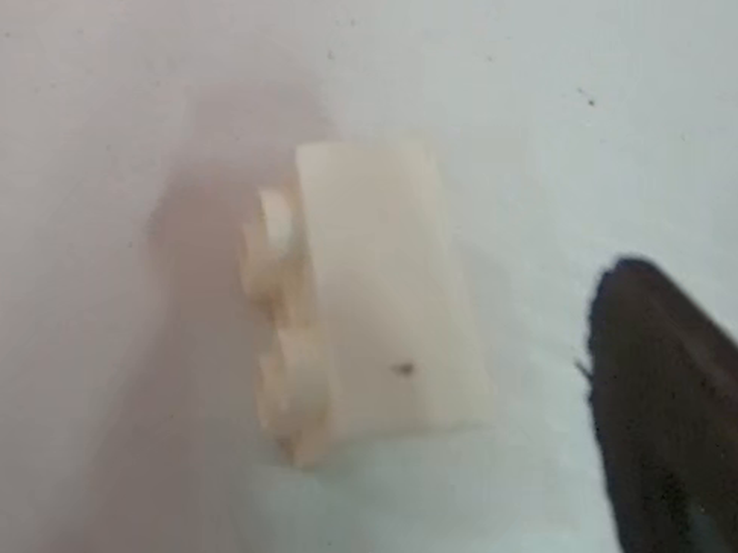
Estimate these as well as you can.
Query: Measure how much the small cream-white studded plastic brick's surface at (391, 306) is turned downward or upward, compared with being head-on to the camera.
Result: up by 12°
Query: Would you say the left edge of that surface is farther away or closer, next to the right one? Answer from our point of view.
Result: closer
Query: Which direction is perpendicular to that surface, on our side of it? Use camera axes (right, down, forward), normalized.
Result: x=0.25, y=-0.22, z=-0.94
